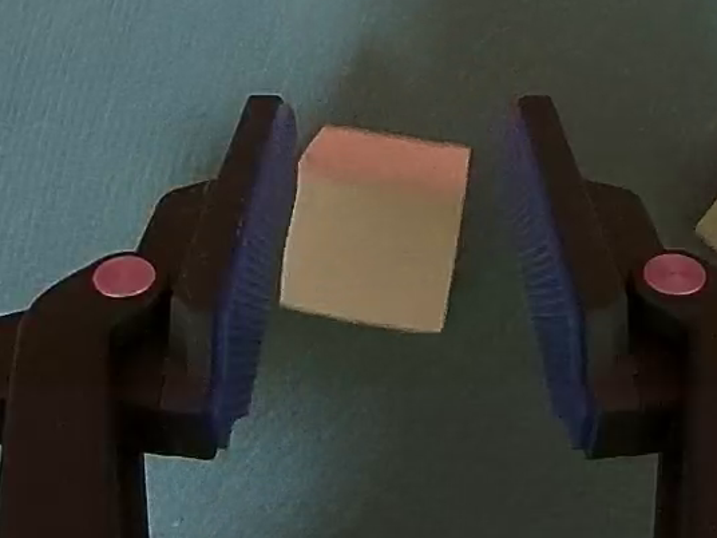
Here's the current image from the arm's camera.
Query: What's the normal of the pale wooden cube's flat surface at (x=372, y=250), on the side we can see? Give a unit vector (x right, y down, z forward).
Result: (-0.14, 0.67, -0.73)
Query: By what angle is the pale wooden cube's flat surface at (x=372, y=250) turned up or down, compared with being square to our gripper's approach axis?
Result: Down by 2 deg.
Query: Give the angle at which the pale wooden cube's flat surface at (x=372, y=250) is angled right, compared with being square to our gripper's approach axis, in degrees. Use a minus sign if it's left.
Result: -6
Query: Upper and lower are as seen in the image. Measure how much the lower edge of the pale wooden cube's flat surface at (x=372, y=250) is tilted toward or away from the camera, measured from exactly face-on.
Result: Away by 41 deg.
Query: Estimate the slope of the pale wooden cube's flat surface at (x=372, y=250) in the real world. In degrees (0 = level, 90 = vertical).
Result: 62 deg.
